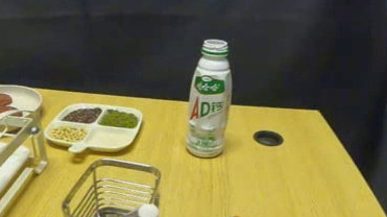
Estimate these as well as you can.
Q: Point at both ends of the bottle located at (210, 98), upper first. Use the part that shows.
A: (216, 39) and (203, 157)
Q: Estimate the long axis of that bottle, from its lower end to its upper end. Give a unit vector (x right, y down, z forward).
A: x=0.08, y=-0.94, z=-0.34
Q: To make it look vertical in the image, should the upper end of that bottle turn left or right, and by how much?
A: turn it left by 6 deg
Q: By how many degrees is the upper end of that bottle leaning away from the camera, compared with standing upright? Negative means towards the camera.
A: 3
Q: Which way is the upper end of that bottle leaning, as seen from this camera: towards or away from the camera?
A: towards
